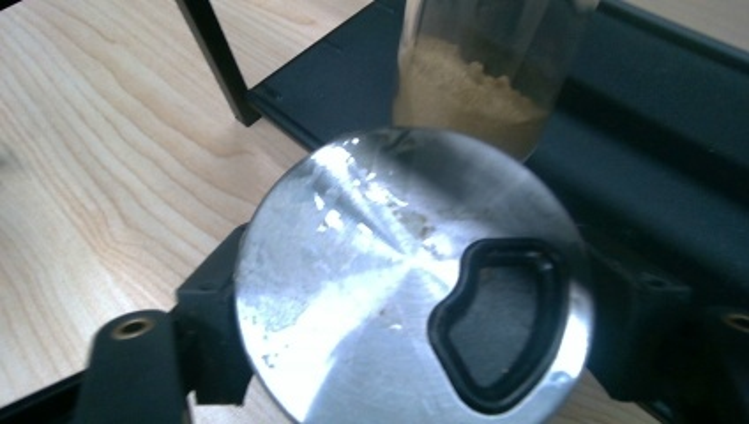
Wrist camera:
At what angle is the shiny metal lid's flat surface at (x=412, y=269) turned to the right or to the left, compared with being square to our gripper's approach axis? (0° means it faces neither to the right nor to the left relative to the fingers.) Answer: to the right by 1 deg
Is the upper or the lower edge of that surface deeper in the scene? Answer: the upper edge
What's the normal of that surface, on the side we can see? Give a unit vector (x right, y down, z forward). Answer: x=0.02, y=-0.29, z=-0.96
